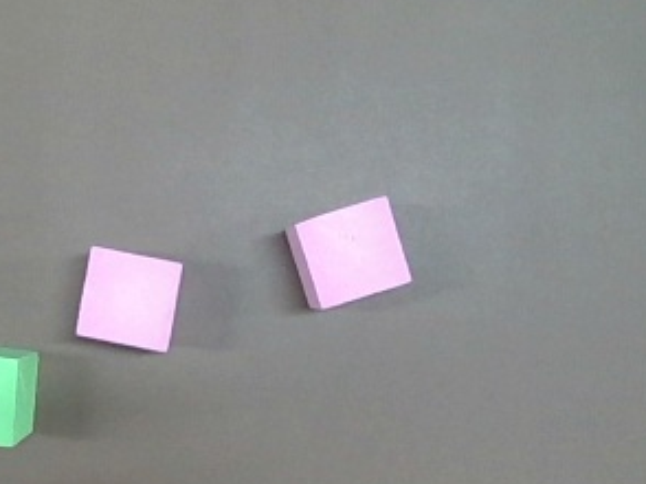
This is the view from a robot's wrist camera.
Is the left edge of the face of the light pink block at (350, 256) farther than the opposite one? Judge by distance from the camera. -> no
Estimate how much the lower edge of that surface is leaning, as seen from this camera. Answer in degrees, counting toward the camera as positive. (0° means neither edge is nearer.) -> 5
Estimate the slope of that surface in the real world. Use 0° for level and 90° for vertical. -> 3 degrees
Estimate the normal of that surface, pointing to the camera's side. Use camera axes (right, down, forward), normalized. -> [0.12, -0.10, -0.99]
